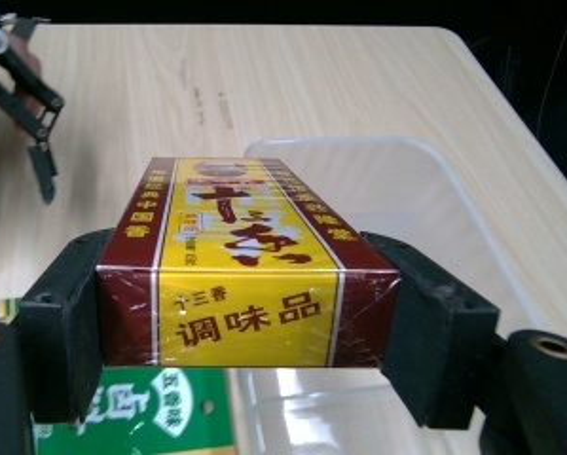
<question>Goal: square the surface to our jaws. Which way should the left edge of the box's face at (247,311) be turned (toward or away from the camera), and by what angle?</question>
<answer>Turn it away from the camera by 1 degree</answer>
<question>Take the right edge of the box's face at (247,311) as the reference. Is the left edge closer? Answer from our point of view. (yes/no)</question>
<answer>Yes</answer>
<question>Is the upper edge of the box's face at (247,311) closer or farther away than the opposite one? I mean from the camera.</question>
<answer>Closer</answer>
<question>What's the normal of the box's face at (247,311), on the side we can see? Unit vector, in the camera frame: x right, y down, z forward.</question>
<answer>[0.22, 0.29, -0.93]</answer>
